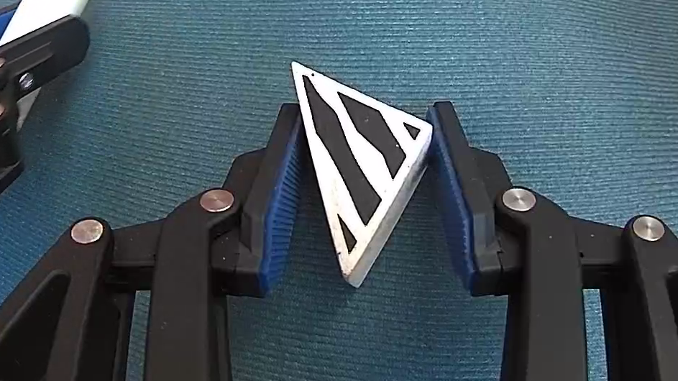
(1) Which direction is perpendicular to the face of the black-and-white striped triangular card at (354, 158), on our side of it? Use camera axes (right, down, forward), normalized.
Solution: [-0.08, -0.32, -0.94]
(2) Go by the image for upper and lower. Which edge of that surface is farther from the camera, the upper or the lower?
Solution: Upper
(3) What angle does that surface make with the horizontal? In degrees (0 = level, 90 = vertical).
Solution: 3 deg
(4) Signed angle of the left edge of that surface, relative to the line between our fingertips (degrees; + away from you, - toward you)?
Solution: 3
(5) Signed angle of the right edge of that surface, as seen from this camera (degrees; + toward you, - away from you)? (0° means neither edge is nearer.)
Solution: 3
